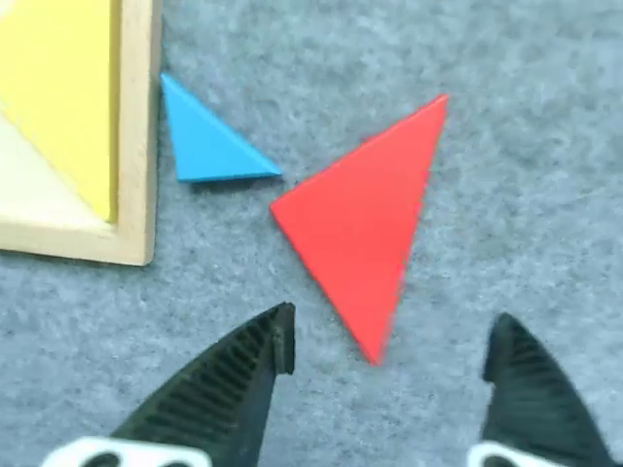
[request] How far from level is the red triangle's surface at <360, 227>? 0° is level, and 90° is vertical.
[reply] 1°.
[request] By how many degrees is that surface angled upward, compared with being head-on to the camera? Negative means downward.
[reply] -10
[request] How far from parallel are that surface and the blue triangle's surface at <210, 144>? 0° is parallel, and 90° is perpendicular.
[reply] 2°.
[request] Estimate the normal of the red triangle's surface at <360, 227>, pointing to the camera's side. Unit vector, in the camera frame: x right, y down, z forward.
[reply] (-0.05, 0.20, -0.98)
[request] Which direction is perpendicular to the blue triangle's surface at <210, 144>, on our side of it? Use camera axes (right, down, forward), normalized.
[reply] (-0.06, 0.16, -0.99)
